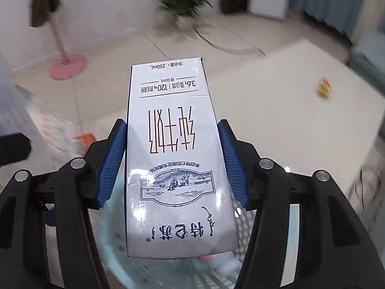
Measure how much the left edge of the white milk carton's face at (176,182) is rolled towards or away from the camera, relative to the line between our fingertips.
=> 4 degrees away from the camera.
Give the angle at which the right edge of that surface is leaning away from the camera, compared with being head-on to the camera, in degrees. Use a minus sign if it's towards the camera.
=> -3
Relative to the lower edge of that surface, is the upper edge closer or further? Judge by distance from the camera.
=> Further.
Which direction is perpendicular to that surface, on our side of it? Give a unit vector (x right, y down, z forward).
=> [0.01, -0.44, -0.90]
